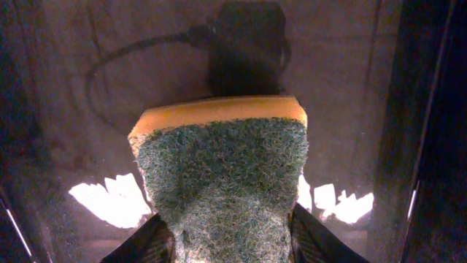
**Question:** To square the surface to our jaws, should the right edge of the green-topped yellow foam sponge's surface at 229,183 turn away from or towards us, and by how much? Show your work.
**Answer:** Normal (right, down, forward): [0.00, 0.33, -0.94]
Line between the fingertips: [1.00, 0.01, 0.00]
Result: 0 deg

